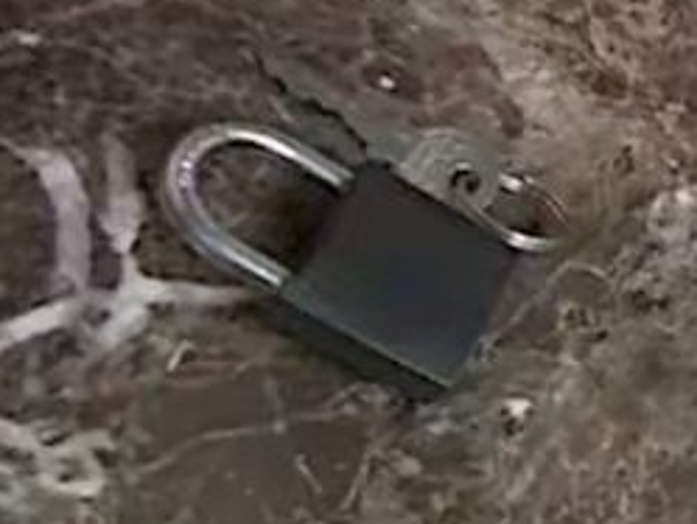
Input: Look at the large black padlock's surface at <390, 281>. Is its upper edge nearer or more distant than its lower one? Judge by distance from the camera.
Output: more distant
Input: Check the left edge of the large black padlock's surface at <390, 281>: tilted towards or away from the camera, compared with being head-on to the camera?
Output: towards the camera
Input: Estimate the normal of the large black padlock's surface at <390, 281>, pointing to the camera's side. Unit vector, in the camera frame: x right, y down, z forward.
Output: [0.40, -0.37, -0.84]
